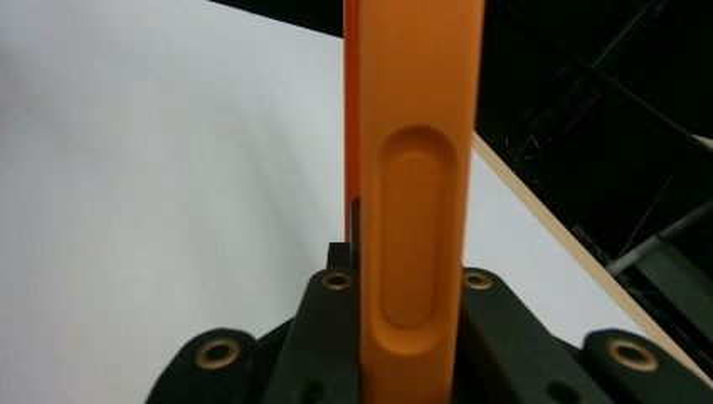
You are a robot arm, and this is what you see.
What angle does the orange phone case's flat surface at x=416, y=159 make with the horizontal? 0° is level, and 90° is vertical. 70 deg
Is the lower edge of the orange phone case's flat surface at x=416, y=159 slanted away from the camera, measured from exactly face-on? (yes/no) yes
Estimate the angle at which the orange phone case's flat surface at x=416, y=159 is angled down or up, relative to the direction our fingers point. down by 1 deg
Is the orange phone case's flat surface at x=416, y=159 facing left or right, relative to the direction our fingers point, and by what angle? left by 3 deg
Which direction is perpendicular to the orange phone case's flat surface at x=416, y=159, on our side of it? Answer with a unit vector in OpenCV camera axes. (-0.05, 0.32, -0.95)
